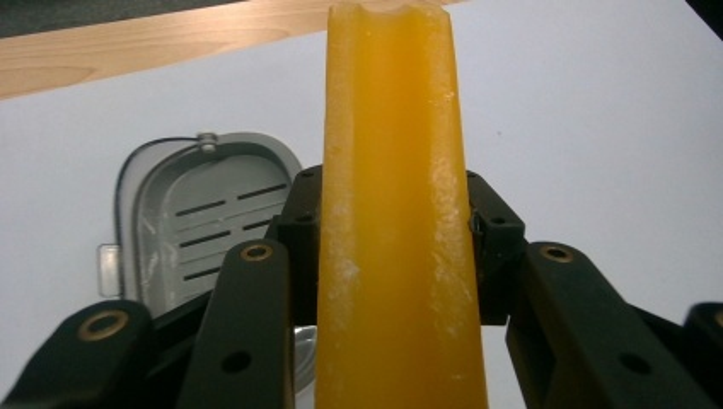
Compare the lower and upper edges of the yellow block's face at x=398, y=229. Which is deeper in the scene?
Upper.
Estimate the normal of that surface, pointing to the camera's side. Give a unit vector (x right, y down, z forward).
[0.00, -0.30, -0.95]
